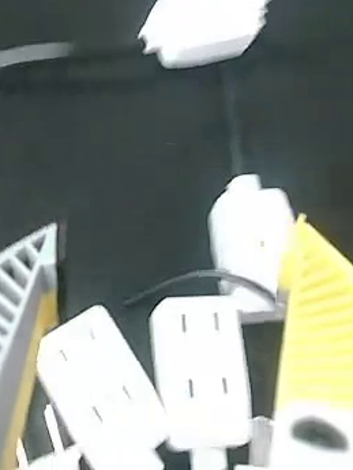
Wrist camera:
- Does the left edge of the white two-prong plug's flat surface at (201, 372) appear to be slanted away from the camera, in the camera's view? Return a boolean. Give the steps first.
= Normal (right, down, forward): x=0.17, y=-0.31, z=-0.93
Result: false
